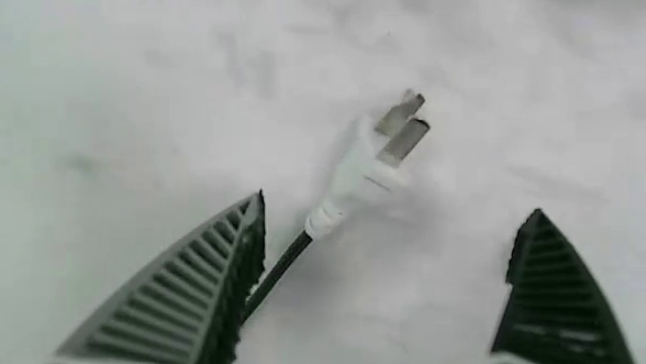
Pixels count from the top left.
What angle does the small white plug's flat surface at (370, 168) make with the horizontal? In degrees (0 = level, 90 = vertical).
2 deg
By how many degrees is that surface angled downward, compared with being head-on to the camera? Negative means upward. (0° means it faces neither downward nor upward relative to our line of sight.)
26
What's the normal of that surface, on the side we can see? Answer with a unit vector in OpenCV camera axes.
[-0.15, 0.45, -0.88]
